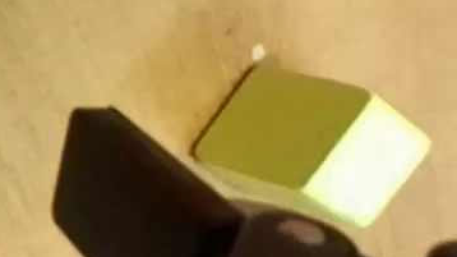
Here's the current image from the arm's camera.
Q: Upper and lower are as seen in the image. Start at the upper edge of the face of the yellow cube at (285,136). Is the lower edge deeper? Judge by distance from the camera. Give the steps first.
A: Normal (right, down, forward): (-0.43, -0.42, -0.80)
Result: no
